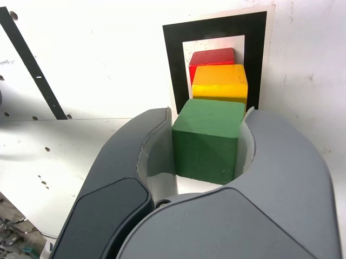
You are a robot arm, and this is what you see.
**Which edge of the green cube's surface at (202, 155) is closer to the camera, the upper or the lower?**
upper

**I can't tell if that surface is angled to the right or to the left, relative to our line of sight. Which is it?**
left

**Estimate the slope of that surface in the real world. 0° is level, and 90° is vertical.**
11°

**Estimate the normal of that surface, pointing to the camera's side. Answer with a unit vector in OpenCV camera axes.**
x=-0.28, y=0.45, z=-0.85

